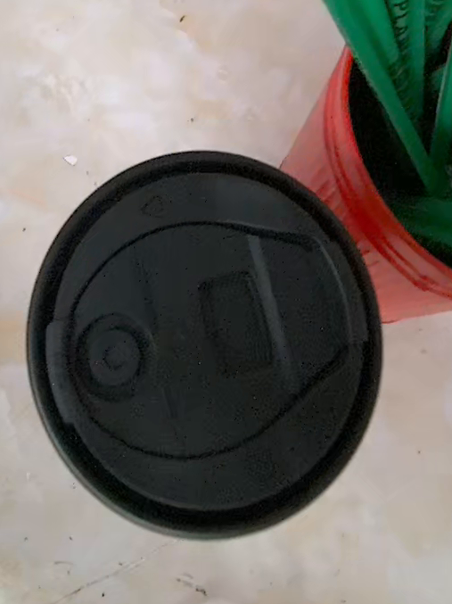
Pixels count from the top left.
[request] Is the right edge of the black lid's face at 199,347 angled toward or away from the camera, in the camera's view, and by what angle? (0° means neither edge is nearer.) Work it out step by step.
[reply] Normal (right, down, forward): x=0.04, y=-0.04, z=-1.00
Result: 0°.
